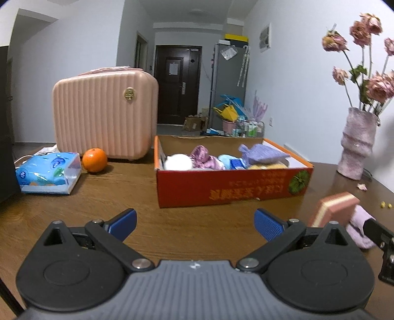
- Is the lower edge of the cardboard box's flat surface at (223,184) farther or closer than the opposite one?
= farther
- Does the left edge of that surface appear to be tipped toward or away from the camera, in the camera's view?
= toward the camera
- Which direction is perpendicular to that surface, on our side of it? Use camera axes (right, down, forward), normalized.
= (0.20, 0.41, -0.89)
